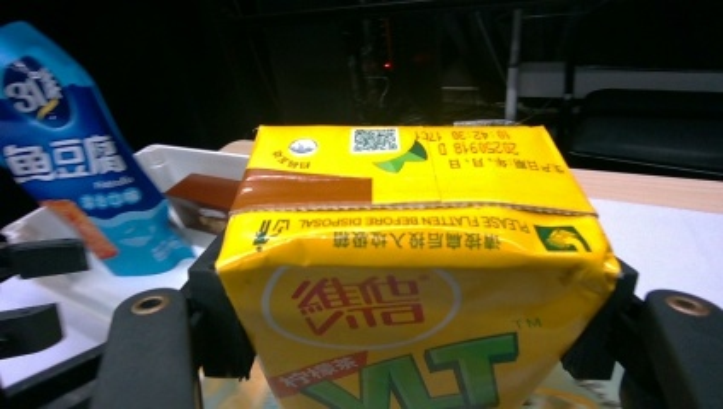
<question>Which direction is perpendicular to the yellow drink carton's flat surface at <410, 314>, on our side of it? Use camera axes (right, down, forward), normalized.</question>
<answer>x=-0.02, y=0.61, z=-0.79</answer>
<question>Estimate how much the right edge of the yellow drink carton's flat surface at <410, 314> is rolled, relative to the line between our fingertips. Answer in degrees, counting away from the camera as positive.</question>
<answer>-1</answer>
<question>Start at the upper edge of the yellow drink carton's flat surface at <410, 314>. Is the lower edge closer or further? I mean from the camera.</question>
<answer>Further</answer>
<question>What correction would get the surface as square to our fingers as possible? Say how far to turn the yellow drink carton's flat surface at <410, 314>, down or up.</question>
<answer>Turn it up by 20 deg</answer>
